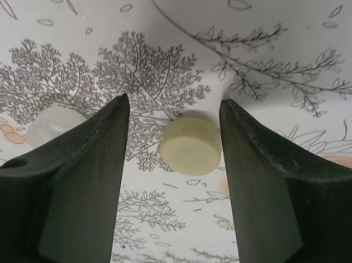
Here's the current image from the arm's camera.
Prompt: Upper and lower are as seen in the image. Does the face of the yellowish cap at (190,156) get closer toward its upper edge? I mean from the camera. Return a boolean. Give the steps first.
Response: Normal (right, down, forward): (-0.24, 0.69, -0.68)
Result: True

